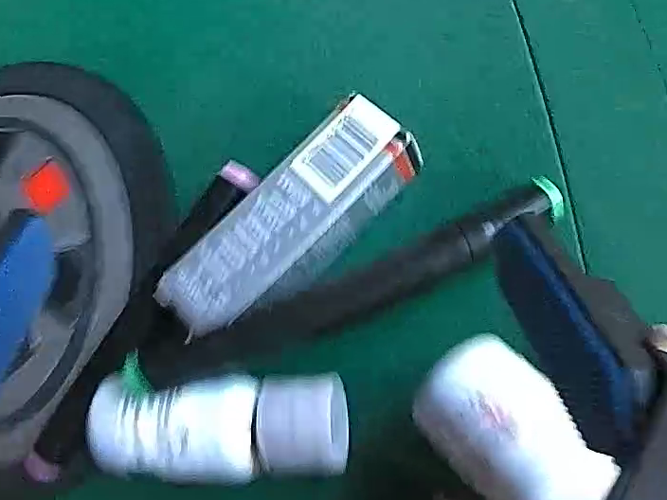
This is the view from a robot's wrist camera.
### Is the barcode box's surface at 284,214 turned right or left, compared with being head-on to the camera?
left

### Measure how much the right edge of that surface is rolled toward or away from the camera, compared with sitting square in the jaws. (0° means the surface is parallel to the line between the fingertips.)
toward the camera by 15 degrees

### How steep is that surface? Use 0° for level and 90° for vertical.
5 degrees

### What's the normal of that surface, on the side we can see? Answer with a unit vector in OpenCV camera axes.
(-0.16, -0.26, -0.95)

